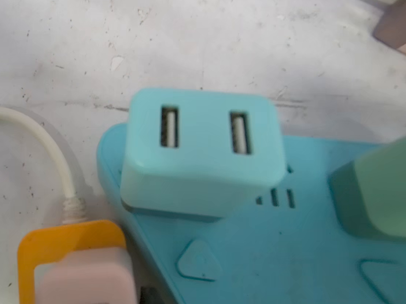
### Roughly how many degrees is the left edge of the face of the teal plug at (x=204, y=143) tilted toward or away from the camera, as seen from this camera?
20° toward

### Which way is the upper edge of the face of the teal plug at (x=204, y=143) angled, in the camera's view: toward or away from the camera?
Away

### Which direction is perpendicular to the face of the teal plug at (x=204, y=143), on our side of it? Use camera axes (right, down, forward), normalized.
x=0.31, y=-0.41, z=-0.86

